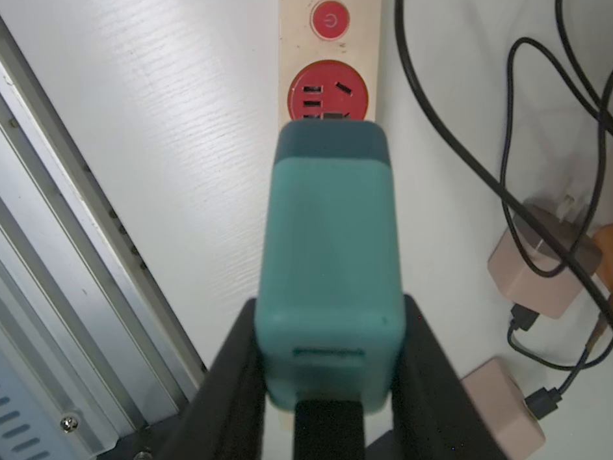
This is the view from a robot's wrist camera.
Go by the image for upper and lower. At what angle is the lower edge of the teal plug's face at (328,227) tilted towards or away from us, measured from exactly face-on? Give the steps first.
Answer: Normal (right, down, forward): (-0.01, -0.49, -0.87)
Result: towards us by 30 degrees
